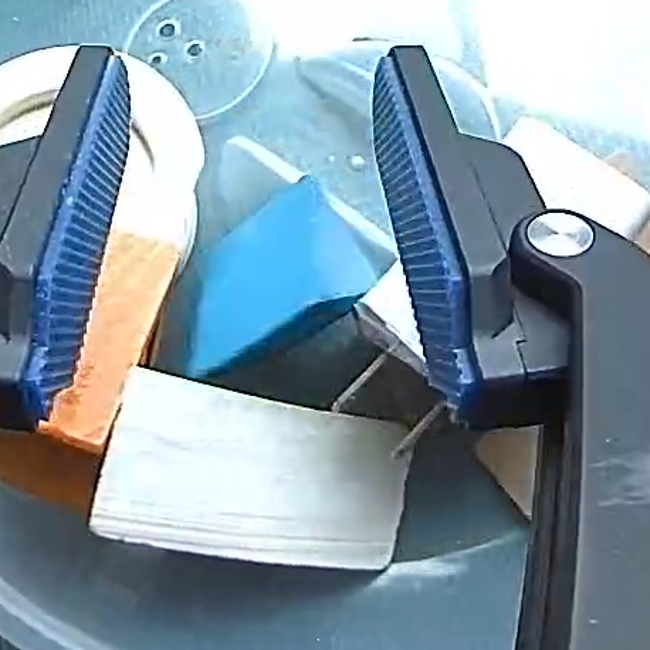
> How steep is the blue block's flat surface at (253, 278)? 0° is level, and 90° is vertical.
22°
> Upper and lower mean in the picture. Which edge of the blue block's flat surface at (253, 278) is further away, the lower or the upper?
upper
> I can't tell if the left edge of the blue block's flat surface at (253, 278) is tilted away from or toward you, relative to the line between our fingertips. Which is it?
away
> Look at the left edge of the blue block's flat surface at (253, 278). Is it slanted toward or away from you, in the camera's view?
away
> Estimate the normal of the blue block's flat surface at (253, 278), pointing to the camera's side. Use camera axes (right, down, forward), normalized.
(-0.47, -0.35, -0.81)
